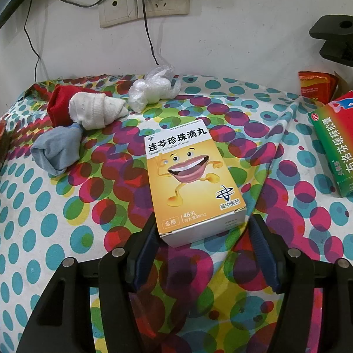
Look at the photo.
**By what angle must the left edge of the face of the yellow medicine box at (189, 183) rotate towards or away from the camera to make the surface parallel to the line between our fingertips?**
Turn it 6° towards the camera

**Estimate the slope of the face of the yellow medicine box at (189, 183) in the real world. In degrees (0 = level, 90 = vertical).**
6°

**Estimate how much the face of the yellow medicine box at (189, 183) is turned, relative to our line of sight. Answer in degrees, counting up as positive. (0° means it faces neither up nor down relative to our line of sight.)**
33

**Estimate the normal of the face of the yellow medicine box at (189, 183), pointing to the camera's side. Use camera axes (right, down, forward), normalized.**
(-0.22, -0.57, -0.79)

